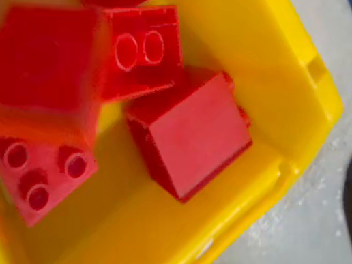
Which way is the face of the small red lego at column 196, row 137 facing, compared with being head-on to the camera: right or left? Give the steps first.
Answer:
Normal (right, down, forward): x=0.45, y=0.15, z=-0.88
Result: right
